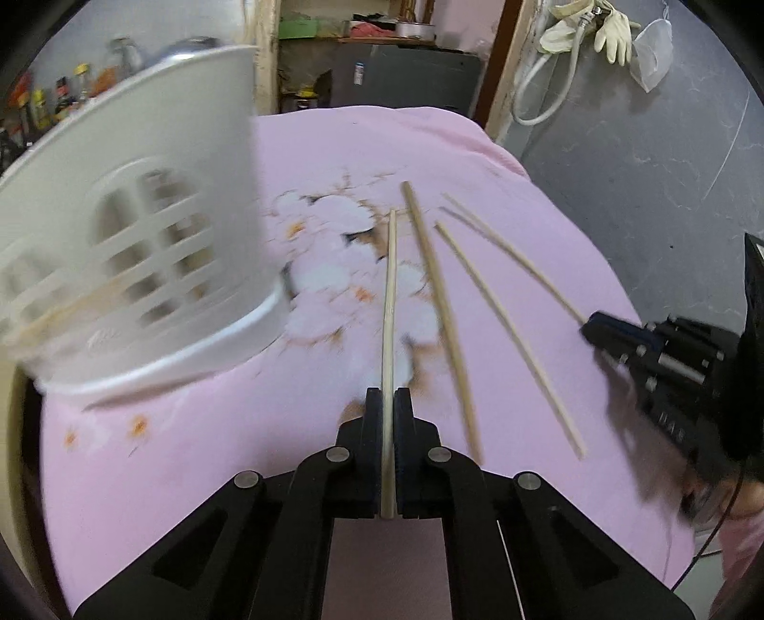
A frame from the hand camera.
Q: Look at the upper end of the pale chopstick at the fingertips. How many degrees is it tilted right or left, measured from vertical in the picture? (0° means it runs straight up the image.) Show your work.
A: Ends: upper [391, 209]; lower [385, 519]
Result: right by 1 degree
